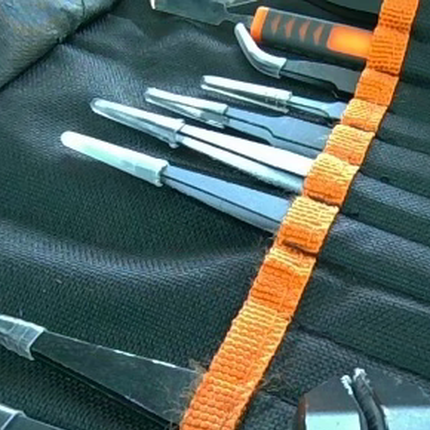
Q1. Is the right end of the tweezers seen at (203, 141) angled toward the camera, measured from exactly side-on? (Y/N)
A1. Y

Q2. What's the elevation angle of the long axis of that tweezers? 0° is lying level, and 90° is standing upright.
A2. 2°

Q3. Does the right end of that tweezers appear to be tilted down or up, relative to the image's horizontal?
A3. down

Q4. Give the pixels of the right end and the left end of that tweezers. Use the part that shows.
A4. (307, 176) and (90, 104)

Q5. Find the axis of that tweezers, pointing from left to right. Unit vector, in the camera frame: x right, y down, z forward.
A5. x=0.90, y=0.30, z=-0.32

